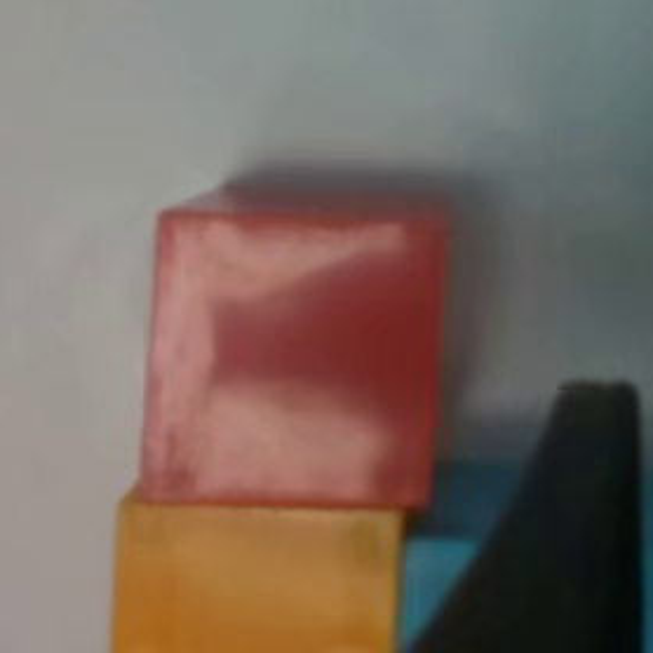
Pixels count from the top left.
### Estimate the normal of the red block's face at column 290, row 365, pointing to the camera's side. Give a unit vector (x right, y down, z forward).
[-0.10, 0.17, -0.98]

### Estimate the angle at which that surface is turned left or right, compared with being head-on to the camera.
7° left

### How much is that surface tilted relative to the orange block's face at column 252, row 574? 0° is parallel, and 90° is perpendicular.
1°

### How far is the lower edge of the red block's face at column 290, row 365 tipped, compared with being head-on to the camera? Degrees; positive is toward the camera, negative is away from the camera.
-11

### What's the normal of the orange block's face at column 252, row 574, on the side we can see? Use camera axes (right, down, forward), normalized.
[-0.11, 0.18, -0.98]

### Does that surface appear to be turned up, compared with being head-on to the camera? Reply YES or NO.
NO

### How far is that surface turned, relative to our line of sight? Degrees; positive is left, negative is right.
9

